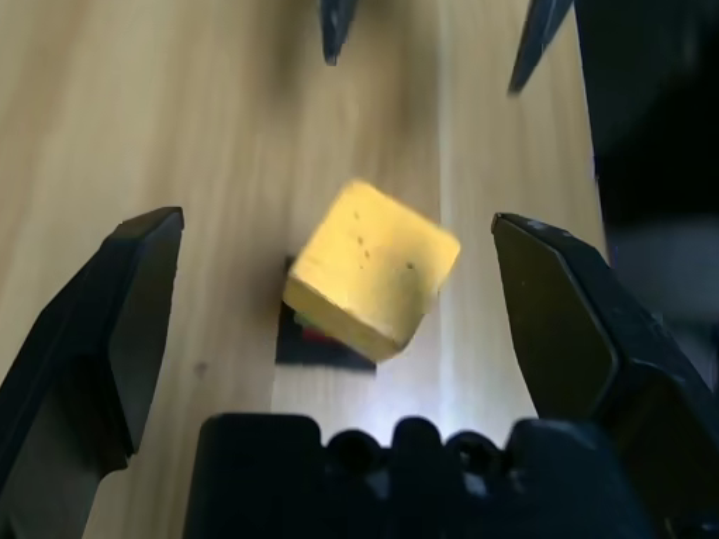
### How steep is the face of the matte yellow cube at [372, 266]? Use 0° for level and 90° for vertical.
3°

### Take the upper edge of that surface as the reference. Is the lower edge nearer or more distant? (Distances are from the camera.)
nearer

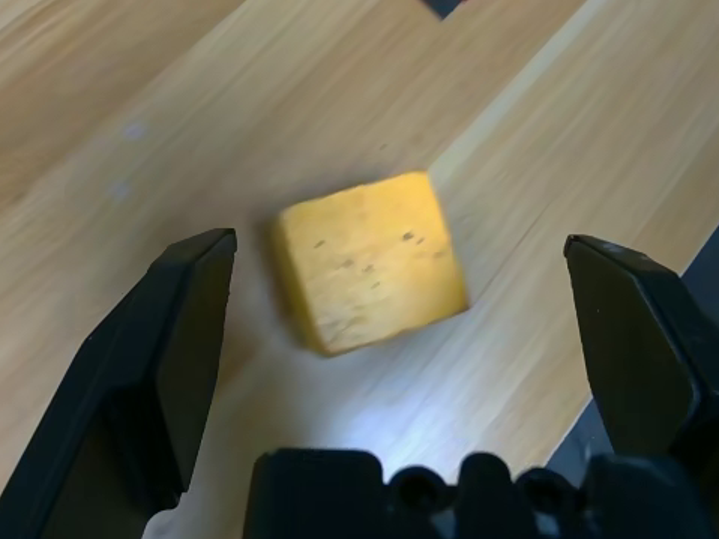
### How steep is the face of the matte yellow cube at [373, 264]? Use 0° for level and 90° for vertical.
4°

